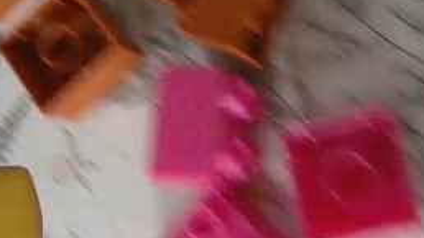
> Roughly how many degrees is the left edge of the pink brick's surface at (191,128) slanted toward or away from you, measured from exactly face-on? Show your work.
Normal (right, down, forward): x=-0.33, y=-0.09, z=-0.94
Result: away by 21°
